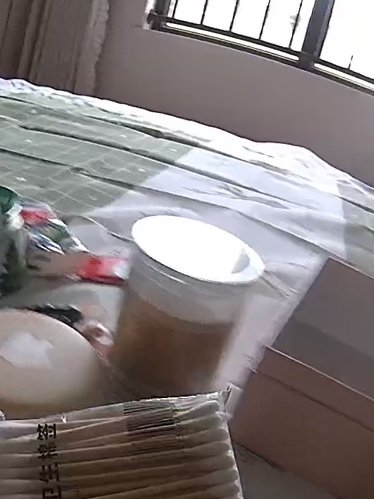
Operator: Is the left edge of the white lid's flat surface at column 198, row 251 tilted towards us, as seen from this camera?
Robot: yes
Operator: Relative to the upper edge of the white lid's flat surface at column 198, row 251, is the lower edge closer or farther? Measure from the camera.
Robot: closer
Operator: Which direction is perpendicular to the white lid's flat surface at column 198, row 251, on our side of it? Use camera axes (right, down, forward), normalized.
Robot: [0.24, -0.85, -0.46]
